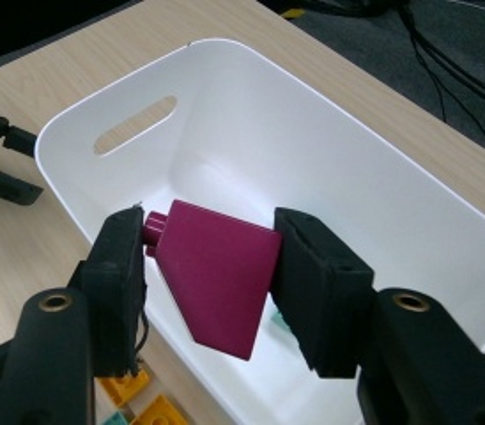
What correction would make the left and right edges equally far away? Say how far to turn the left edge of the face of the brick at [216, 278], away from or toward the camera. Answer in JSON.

{"turn": "away", "degrees": 6}

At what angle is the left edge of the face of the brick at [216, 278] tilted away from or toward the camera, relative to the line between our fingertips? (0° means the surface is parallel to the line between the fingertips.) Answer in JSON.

{"direction": "away", "degrees": 1}

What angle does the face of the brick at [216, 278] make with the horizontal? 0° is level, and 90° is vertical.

26°.

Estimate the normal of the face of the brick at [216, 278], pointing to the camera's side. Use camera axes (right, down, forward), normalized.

[0.16, -0.08, -0.98]

